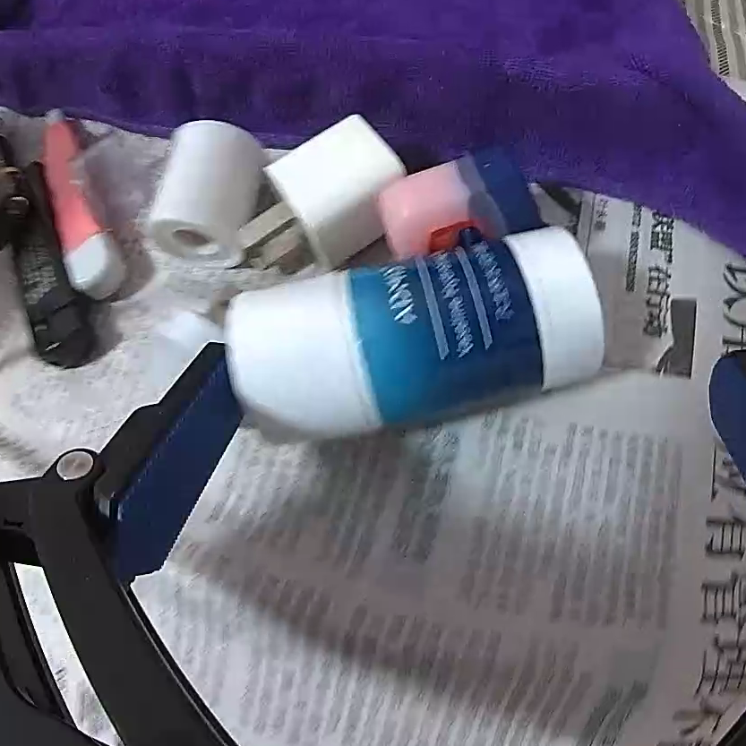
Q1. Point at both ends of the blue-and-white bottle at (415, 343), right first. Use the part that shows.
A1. (599, 296) and (229, 380)

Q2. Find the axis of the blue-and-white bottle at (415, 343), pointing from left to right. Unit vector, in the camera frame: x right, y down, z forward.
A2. x=0.97, y=-0.22, z=-0.07

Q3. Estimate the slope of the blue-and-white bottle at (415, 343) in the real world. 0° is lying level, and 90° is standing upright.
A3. 1 deg

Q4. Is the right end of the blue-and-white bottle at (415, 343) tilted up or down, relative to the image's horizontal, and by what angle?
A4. 13 deg up

